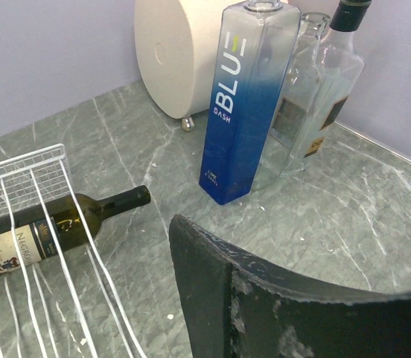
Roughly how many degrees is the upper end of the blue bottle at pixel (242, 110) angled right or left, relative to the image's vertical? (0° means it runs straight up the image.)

11° right

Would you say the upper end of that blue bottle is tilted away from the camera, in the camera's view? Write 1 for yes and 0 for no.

0

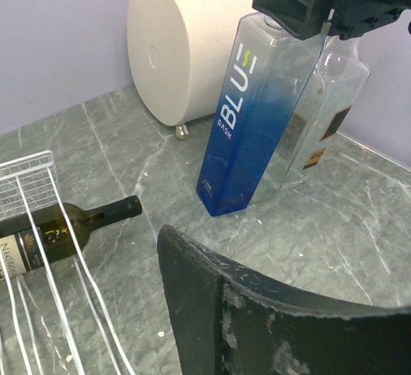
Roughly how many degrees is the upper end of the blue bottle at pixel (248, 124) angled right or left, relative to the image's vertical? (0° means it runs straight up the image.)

21° right

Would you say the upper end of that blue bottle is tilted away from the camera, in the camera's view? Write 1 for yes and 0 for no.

0

